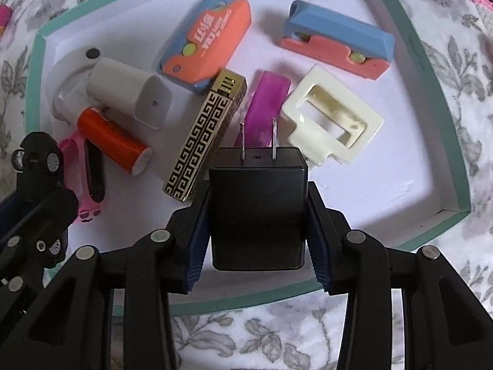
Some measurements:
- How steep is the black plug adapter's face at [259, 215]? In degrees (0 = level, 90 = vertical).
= 21 deg
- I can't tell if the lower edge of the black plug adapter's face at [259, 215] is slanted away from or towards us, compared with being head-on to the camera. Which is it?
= away from us
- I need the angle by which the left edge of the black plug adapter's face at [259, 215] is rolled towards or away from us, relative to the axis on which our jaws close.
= away from us by 3 deg
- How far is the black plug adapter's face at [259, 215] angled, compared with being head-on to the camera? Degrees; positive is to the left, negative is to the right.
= 2
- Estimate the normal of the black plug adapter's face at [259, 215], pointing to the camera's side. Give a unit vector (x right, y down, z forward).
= (-0.07, 0.38, -0.92)
